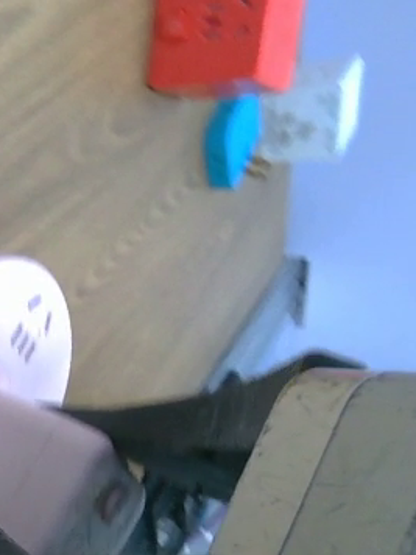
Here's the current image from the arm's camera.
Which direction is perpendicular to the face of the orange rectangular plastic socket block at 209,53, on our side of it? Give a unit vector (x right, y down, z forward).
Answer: [-0.33, 0.14, -0.93]
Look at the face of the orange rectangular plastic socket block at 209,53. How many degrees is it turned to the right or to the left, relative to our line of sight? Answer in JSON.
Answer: {"direction": "left", "degrees": 20}
